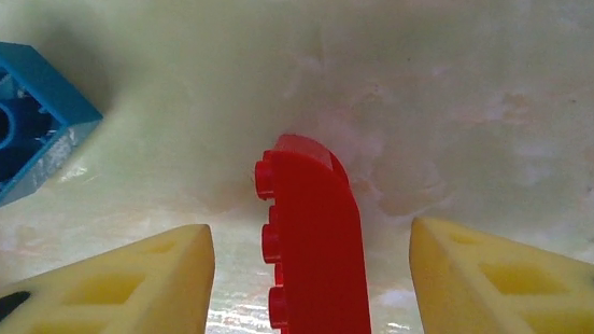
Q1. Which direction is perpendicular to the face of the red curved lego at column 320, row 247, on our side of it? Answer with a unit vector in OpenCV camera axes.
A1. x=-0.08, y=0.16, z=-0.98

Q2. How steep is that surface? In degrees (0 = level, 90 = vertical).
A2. 3 deg.

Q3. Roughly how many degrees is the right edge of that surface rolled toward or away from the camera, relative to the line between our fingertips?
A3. Toward by 3 deg.

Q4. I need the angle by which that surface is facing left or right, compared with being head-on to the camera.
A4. Left by 1 deg.

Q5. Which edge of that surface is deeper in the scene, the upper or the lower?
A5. Lower.

